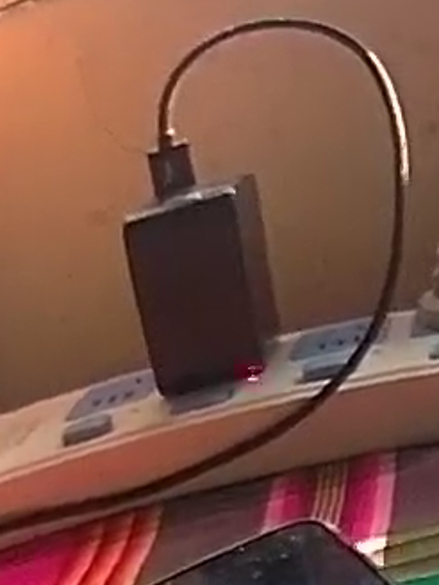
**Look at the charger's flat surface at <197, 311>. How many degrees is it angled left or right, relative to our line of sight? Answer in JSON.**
{"direction": "left", "degrees": 8}

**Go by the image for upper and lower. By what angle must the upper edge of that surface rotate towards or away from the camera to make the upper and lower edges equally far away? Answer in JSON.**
{"turn": "away", "degrees": 17}

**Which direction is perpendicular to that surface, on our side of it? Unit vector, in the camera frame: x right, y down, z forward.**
(-0.11, 0.28, -0.95)

